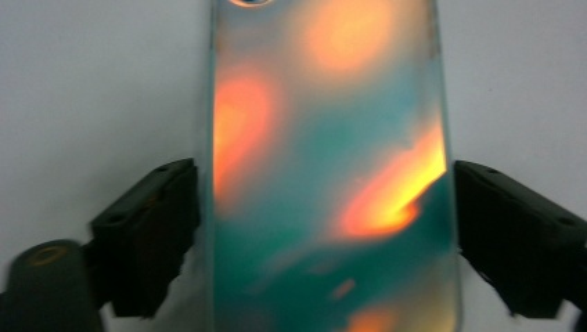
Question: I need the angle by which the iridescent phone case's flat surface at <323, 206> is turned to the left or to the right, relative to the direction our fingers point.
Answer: 1° right.

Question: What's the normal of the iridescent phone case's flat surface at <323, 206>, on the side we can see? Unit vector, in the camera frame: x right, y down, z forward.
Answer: x=0.02, y=-0.10, z=-0.99

